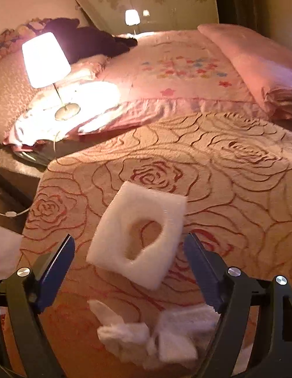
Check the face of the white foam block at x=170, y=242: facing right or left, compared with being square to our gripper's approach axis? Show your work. Normal (right, down, forward): (-0.14, -0.49, -0.86)
Fingers: (-0.09, -0.24, 0.97)
Result: Left
